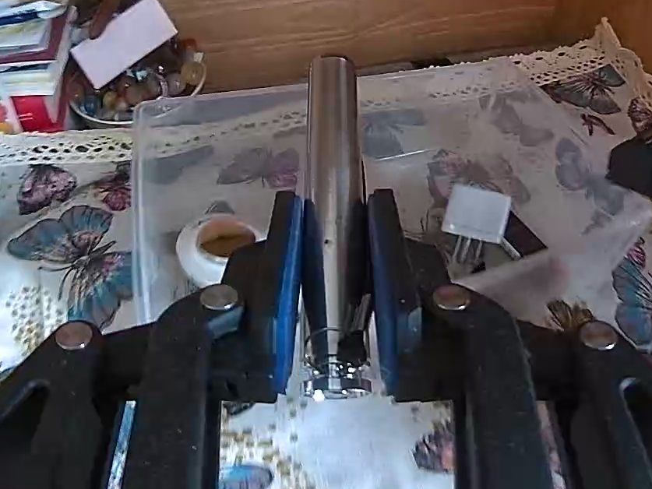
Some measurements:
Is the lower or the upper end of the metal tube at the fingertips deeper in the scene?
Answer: upper
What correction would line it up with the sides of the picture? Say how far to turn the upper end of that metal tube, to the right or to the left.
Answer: turn it right by 1°
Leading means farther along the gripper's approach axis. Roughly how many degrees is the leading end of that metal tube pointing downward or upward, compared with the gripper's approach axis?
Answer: up by 26°
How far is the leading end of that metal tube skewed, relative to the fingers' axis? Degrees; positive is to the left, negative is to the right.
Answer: 0
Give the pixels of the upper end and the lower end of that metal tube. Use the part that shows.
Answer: column 333, row 56 and column 337, row 396
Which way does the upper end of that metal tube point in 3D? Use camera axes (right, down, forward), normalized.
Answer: [0.00, -0.87, 0.50]
